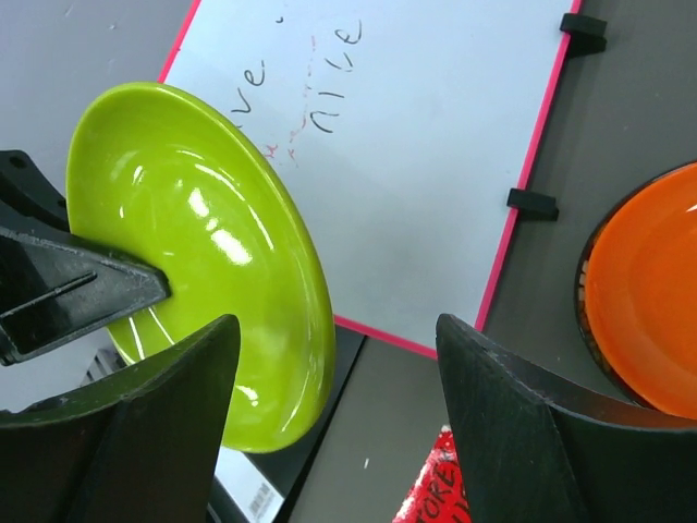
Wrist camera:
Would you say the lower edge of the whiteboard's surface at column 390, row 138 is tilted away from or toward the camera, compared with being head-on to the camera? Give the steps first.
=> Normal (right, down, forward): (-0.08, -0.18, -0.98)
Result: toward the camera
